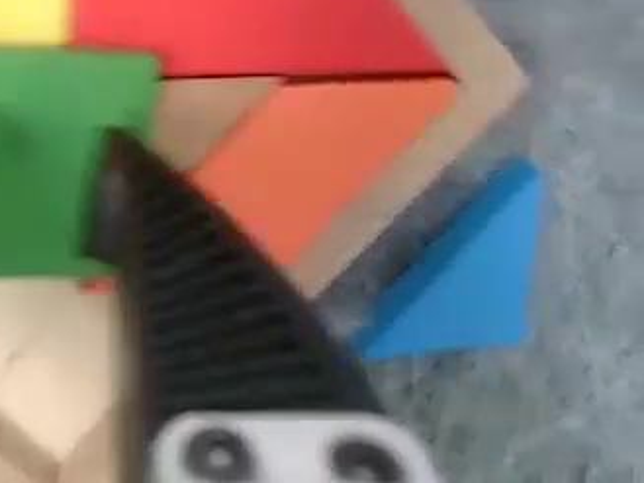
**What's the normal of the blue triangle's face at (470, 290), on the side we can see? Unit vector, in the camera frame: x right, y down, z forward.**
[0.45, 0.34, -0.83]

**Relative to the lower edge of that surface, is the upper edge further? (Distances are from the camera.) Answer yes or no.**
no

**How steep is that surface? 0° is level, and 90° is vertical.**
1°

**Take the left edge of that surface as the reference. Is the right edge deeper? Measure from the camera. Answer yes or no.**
yes

